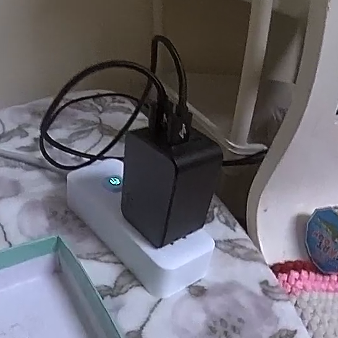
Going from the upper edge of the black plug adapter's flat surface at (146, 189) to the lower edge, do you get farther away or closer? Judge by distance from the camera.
Farther away.
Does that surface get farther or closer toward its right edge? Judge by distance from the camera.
Closer.
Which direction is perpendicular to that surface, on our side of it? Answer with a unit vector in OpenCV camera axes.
[-0.71, 0.29, -0.64]
